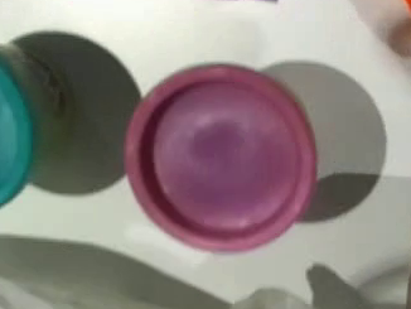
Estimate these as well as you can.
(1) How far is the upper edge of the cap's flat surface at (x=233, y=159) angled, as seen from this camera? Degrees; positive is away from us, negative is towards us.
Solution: -12
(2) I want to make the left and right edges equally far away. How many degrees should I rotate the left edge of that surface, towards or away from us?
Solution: Turn it 14° towards us.
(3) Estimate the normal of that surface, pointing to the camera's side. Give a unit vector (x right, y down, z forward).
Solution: (-0.26, 0.20, -0.94)
